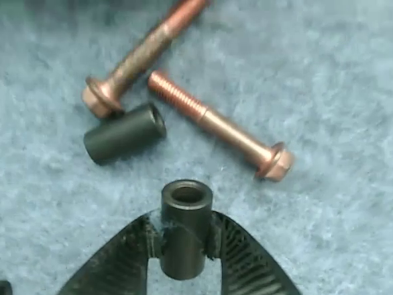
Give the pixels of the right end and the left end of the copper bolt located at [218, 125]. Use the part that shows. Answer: [286, 173] and [149, 77]
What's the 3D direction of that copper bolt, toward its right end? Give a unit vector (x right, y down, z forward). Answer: (0.82, 0.57, -0.03)
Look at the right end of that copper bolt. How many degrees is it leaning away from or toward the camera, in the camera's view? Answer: 0°
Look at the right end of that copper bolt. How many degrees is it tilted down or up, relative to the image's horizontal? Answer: Down by 35°
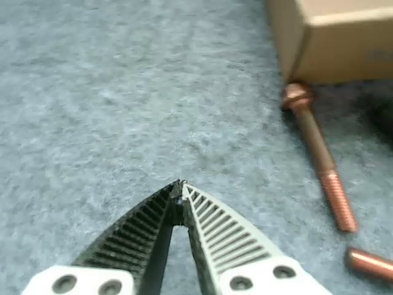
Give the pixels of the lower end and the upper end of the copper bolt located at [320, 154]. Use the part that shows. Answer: [350, 232] and [292, 82]
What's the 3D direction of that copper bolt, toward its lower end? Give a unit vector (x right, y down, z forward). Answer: (0.28, 0.94, -0.19)
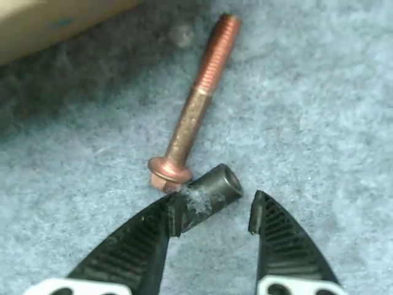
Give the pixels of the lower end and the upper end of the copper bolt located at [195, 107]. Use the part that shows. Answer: [161, 190] and [233, 15]
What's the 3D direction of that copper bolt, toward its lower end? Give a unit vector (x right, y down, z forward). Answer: (-0.38, 0.88, 0.30)
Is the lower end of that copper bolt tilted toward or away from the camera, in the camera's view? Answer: Away
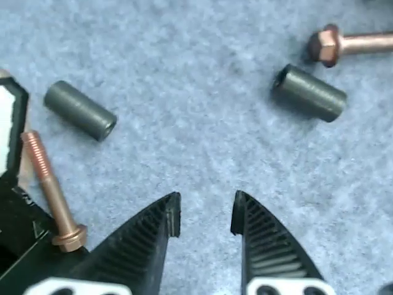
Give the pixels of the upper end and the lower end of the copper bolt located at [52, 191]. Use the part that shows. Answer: [28, 131] and [75, 249]
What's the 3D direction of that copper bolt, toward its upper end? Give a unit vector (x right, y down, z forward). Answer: (-0.27, -0.95, -0.17)
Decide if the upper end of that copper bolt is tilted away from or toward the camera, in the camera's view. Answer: Toward
